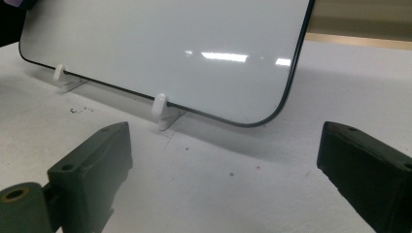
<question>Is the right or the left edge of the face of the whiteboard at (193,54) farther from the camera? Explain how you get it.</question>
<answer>Normal (right, down, forward): x=-0.42, y=-0.04, z=-0.91
Result: The left edge</answer>
